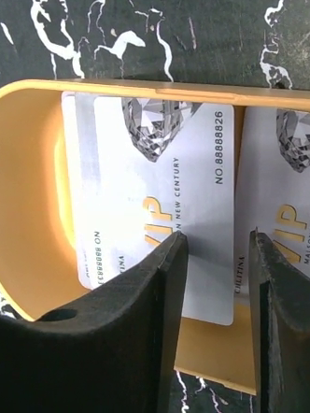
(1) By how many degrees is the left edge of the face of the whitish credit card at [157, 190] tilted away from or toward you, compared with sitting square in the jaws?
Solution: 16 deg away from me
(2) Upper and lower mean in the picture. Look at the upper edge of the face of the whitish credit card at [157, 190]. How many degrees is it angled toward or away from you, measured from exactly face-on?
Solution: 22 deg toward me
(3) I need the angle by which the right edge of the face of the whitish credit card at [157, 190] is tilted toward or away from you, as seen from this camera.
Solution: 28 deg toward me
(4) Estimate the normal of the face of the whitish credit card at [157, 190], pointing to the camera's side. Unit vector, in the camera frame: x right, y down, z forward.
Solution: [-0.44, 0.37, -0.82]
